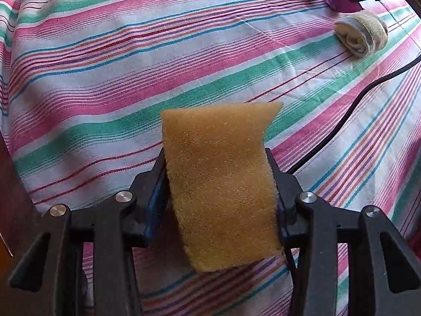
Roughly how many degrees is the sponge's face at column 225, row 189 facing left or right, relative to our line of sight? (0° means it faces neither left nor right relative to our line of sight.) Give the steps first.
Normal (right, down, forward): (0.00, -0.28, -0.96)
Result: right by 3°
